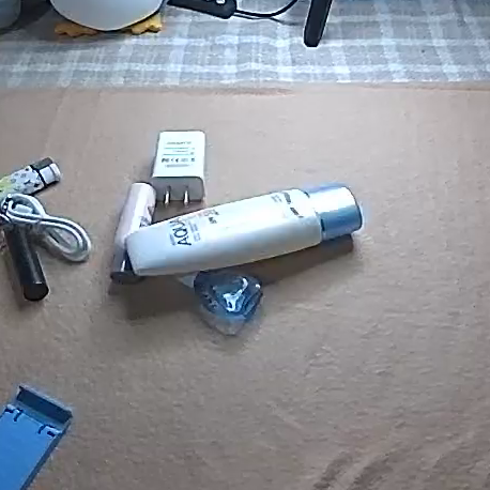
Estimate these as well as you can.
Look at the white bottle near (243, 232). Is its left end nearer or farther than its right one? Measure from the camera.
nearer
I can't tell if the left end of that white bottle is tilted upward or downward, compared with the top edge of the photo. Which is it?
down
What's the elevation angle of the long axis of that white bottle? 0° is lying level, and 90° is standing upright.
2°
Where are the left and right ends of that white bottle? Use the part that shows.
(126, 257) and (359, 203)
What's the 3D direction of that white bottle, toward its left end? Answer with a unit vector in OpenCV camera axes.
(-0.95, 0.23, -0.19)
